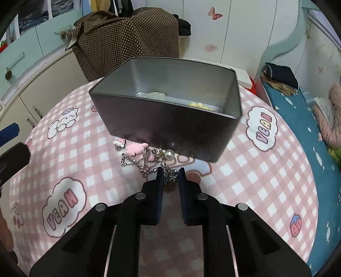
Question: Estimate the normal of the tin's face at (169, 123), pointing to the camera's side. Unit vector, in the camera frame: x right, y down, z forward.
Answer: (-0.31, 0.77, -0.56)

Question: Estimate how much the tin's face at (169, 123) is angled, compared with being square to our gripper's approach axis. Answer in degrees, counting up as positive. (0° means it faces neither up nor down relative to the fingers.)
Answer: -39

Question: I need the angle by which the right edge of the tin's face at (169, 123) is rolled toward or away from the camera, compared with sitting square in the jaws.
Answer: toward by 18 deg

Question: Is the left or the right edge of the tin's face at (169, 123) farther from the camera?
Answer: left

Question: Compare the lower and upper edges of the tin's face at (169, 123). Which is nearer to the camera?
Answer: upper

